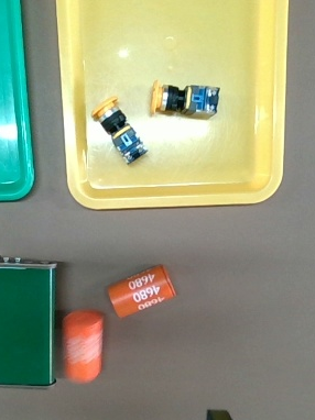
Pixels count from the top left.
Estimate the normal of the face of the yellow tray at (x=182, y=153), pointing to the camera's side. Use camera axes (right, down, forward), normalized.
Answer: (0.08, 0.07, -0.99)
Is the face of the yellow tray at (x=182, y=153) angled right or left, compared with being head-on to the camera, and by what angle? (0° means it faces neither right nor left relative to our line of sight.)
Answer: Right by 8 degrees
